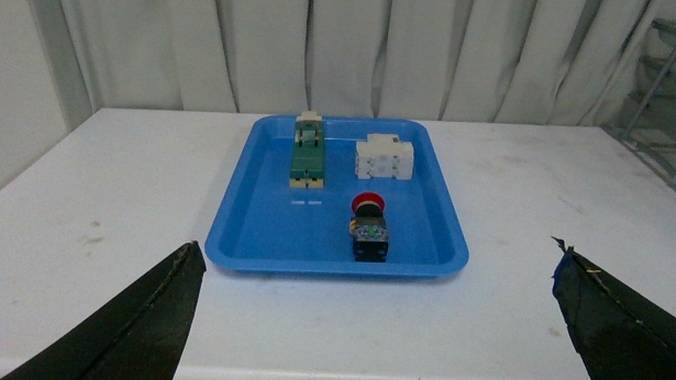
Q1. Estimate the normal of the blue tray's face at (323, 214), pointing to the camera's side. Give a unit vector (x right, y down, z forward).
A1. [0.03, -0.81, -0.58]

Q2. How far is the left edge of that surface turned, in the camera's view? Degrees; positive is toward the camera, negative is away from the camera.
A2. 1

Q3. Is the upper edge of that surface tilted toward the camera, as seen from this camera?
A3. no

